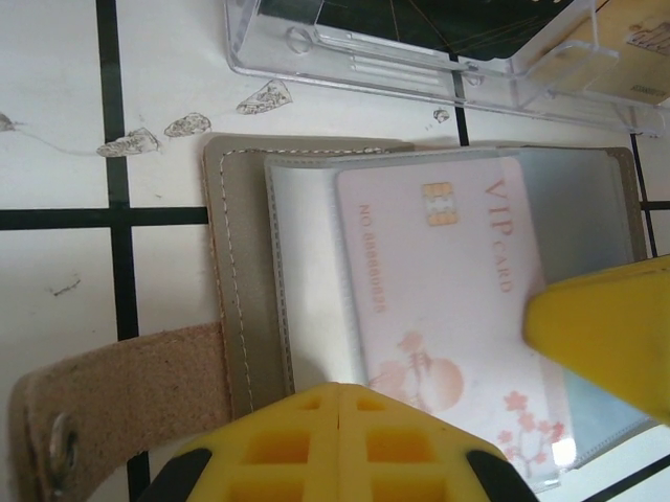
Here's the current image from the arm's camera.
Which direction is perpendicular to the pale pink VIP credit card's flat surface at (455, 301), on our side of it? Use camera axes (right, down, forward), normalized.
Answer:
(0.37, -0.16, -0.91)
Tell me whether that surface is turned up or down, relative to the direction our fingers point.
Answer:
Up
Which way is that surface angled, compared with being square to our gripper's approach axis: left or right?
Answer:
Right
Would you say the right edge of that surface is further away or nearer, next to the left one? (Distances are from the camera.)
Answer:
Further away
